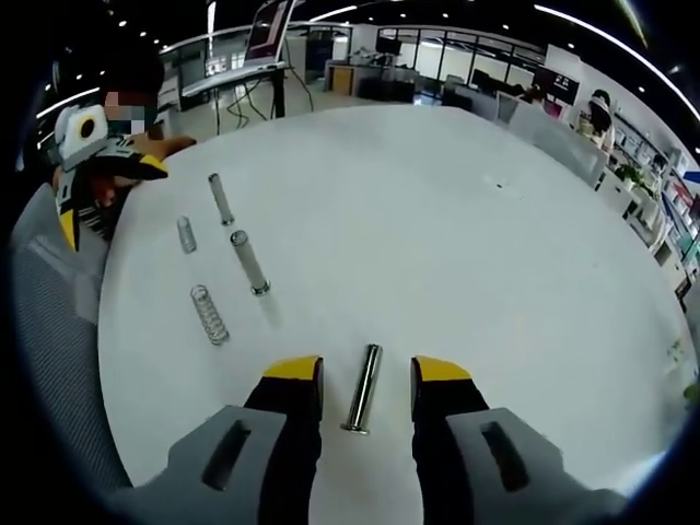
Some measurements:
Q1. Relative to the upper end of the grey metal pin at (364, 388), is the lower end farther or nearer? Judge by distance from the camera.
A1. nearer

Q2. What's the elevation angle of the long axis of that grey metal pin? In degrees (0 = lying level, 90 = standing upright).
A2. 1°

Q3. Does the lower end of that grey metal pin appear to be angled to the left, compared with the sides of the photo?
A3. yes

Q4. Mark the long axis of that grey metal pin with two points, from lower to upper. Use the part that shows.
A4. (353, 432) and (375, 344)

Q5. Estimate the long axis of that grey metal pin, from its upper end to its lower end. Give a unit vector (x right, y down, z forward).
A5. x=-0.26, y=0.72, z=-0.64

